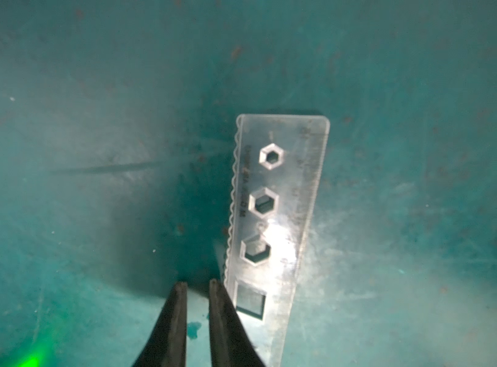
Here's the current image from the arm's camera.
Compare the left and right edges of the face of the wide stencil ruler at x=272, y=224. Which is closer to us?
left

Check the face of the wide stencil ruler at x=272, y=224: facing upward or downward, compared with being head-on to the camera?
down

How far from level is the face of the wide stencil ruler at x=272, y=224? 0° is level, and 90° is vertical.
1 deg

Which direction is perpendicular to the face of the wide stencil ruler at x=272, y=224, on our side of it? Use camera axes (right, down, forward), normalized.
(0.16, 0.35, -0.92)

